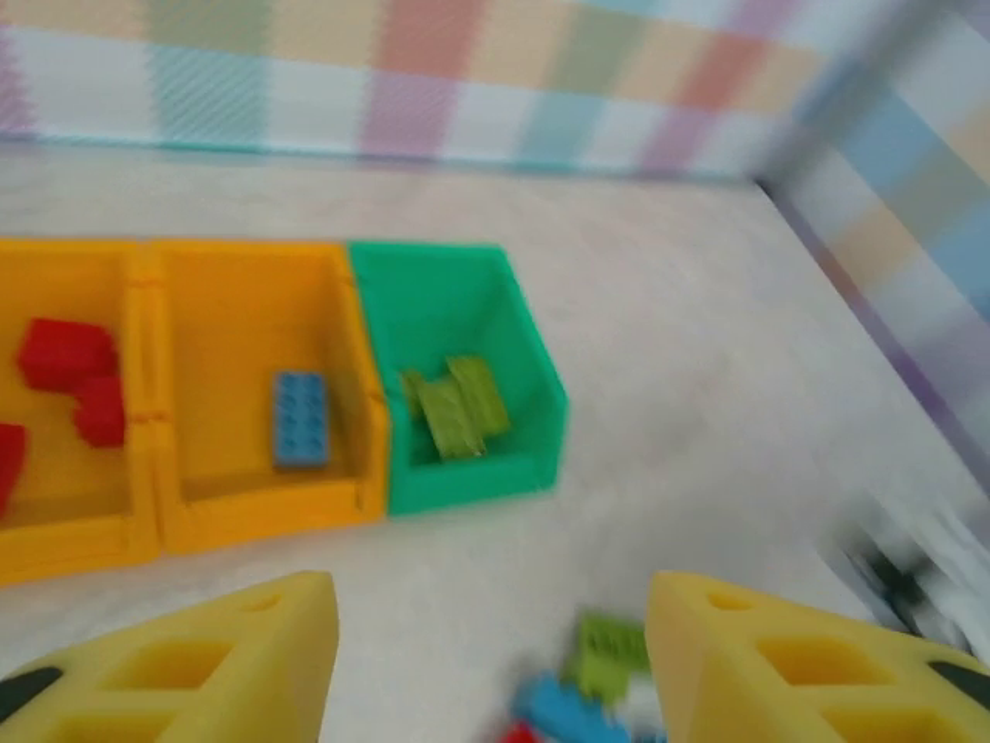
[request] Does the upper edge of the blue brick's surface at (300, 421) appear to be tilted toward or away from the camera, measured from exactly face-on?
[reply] away
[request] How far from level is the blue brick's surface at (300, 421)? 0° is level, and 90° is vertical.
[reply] 3 deg
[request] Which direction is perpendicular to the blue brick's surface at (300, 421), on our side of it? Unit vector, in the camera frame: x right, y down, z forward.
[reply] (0.30, -0.56, -0.78)
